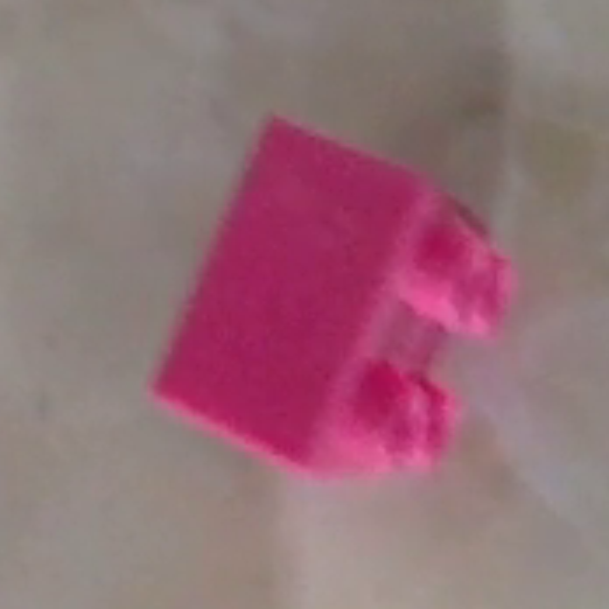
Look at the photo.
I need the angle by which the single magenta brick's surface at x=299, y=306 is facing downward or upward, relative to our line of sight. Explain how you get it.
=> Normal (right, down, forward): x=-0.32, y=-0.12, z=-0.94
Result: up by 7°
